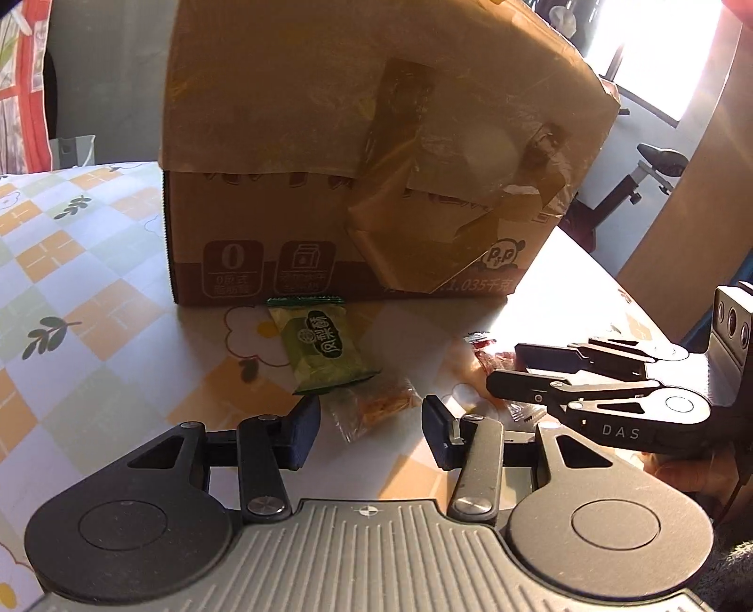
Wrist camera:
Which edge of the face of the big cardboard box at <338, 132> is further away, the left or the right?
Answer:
right
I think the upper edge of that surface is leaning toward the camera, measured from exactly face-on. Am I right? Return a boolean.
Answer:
true
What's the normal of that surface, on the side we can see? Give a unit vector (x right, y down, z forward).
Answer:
(0.32, 0.71, -0.63)
